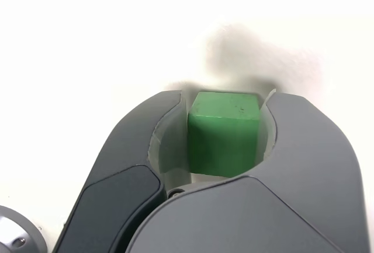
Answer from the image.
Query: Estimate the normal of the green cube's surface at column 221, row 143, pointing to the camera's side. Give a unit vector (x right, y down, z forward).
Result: x=-0.20, y=0.39, z=-0.90
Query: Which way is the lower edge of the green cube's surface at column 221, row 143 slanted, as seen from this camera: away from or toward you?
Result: Away.
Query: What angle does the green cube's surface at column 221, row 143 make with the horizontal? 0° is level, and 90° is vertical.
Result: 2°.
